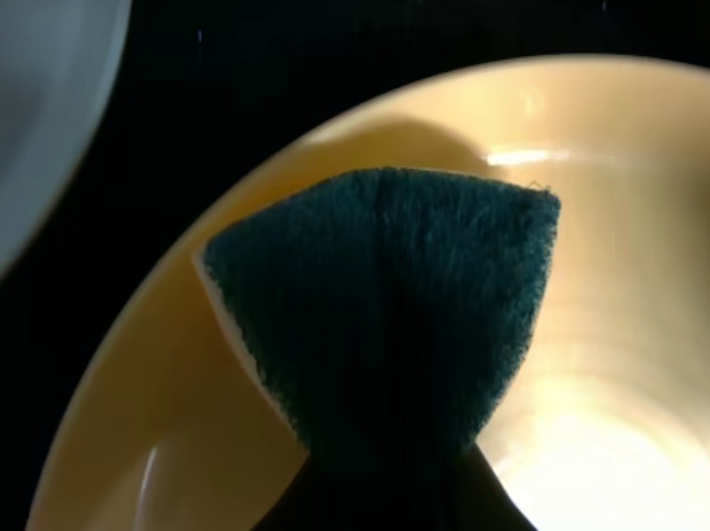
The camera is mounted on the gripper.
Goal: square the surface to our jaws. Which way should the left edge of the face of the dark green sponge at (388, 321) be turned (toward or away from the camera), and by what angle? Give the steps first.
Normal (right, down, forward): x=-0.05, y=-0.19, z=-0.98
Line between the fingertips: x=1.00, y=0.01, z=-0.07
Result: turn it away from the camera by 1 deg
